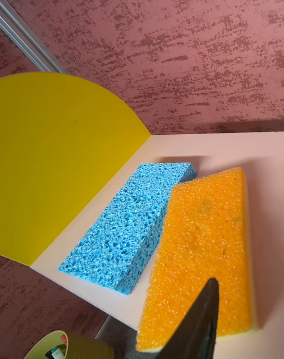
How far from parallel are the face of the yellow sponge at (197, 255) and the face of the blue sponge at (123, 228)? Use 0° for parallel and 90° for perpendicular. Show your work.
Normal (right, down, forward): x=-0.56, y=-0.66, z=-0.50
Other normal: x=-0.59, y=-0.65, z=-0.48
Result: 2°
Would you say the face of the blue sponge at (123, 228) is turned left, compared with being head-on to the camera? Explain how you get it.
Normal (right, down, forward): x=-0.59, y=-0.65, z=-0.48
Result: Yes
